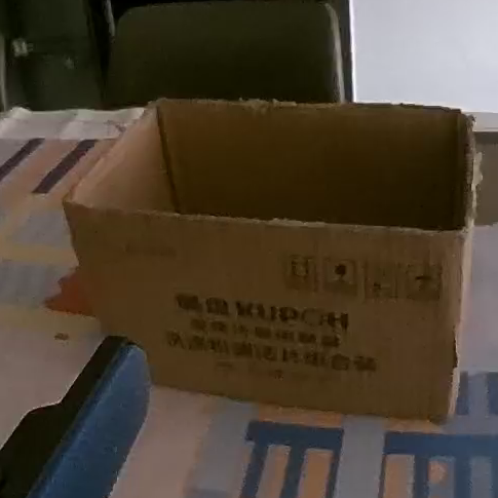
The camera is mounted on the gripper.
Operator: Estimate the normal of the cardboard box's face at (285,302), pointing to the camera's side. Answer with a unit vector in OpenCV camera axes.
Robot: (-0.30, 0.61, -0.74)
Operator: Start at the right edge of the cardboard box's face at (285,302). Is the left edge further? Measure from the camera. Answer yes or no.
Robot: yes
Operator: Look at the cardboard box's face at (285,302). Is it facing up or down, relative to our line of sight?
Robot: down
